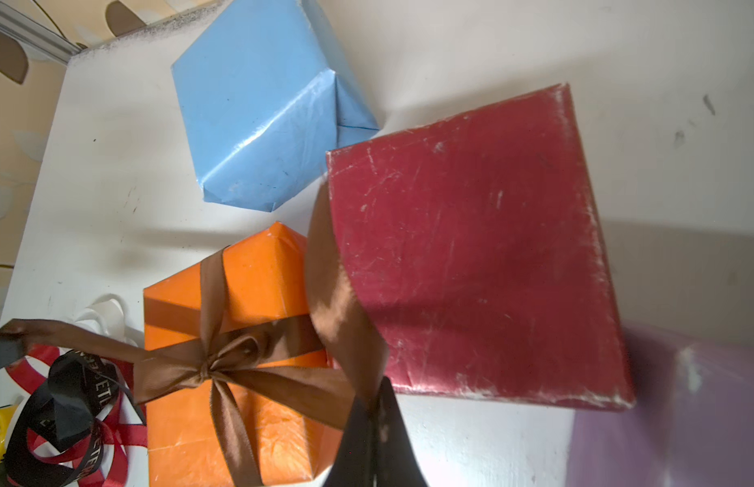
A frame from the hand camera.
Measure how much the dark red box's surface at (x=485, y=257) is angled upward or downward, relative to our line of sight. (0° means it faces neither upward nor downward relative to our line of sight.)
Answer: 6 degrees upward.
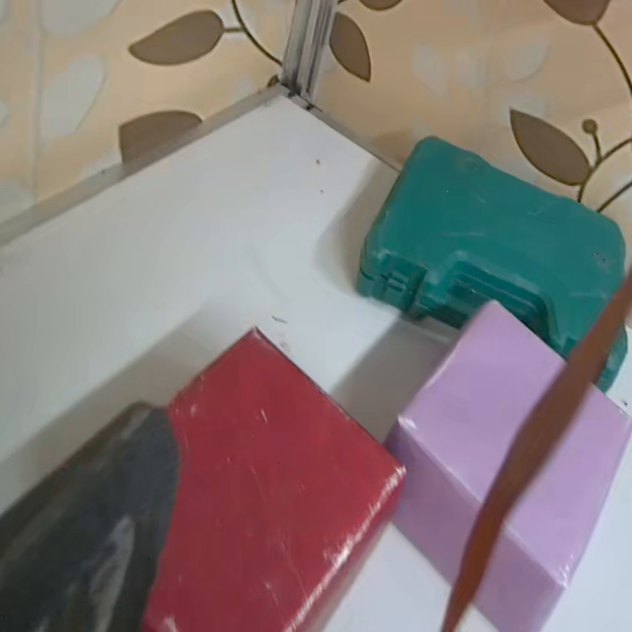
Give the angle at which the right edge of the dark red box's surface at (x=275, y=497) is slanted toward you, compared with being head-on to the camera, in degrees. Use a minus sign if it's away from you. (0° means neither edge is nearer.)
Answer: -8
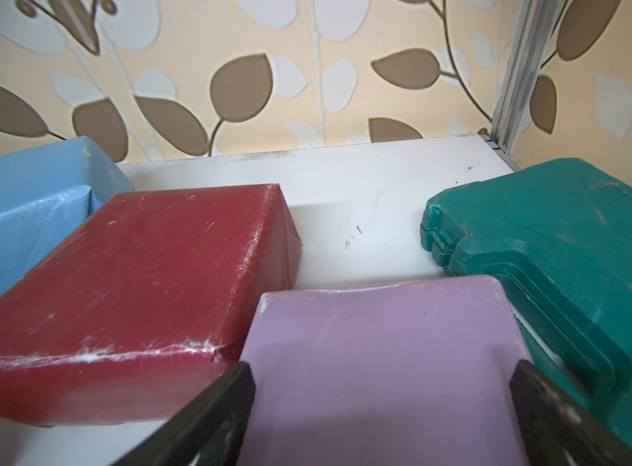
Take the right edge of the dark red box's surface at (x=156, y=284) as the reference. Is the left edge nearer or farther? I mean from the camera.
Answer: Farther.
